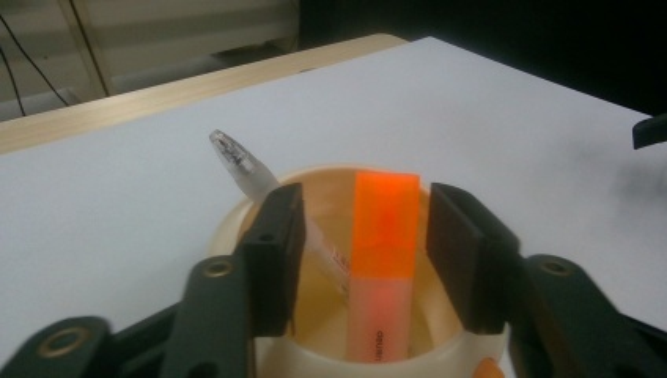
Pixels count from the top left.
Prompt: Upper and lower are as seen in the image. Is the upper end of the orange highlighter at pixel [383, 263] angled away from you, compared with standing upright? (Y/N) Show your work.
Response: Ends: upper [388, 172]; lower [377, 363]
Axis, lower to upper (right, down, forward): x=0.05, y=-1.00, z=-0.04
Up: x=0.09, y=-0.74, z=-0.67
Result: Y

